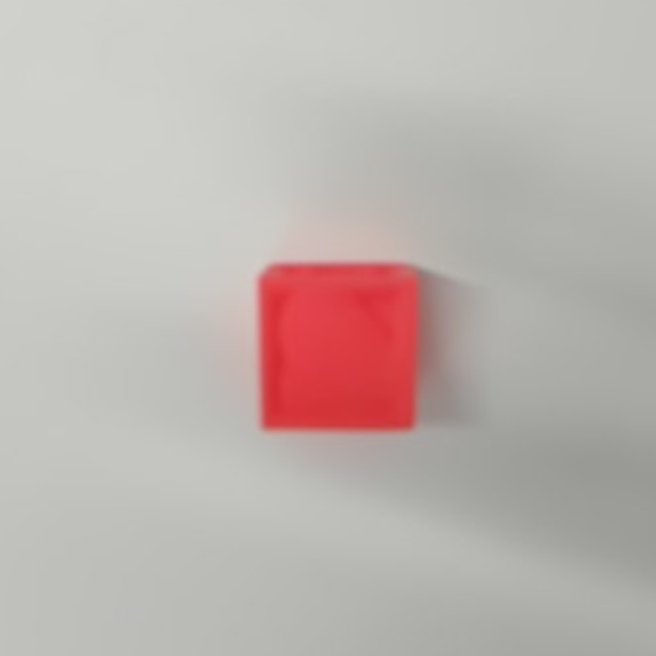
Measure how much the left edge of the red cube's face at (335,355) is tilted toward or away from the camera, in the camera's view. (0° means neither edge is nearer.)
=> toward the camera by 3 degrees
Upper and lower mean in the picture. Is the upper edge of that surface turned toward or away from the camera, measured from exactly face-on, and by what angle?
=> toward the camera by 8 degrees
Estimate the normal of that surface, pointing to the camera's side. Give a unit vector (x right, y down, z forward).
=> x=0.04, y=0.10, z=-0.99
